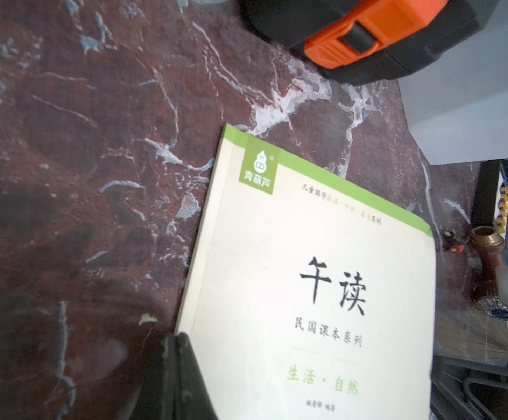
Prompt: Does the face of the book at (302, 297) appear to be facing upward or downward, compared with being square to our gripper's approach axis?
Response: Up.

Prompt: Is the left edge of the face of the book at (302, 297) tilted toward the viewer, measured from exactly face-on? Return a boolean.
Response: True

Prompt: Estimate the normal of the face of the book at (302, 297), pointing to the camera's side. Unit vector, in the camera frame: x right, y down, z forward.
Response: [0.63, -0.16, -0.76]

